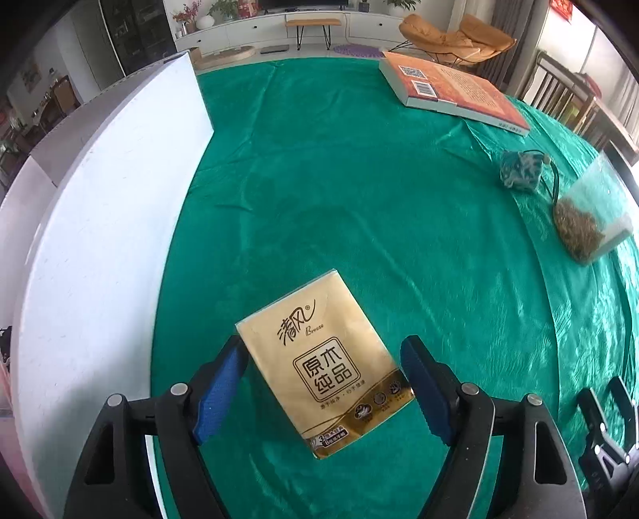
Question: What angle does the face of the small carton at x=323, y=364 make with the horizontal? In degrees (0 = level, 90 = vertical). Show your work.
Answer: Normal (right, down, forward): (0.00, -0.42, -0.91)
Up: (-0.02, -0.43, -0.90)
Result: 1°

